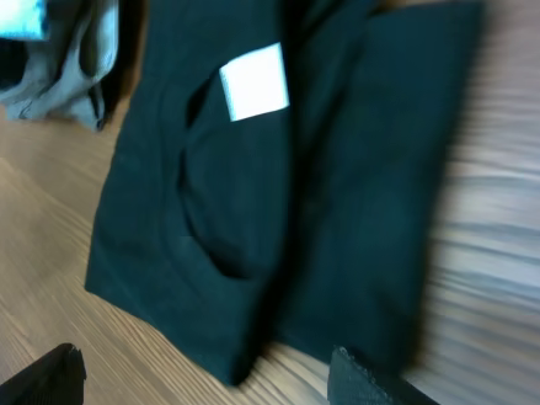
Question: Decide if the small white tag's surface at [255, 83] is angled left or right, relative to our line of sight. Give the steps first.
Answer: Normal (right, down, forward): [-0.59, -0.09, -0.80]
Result: Left.

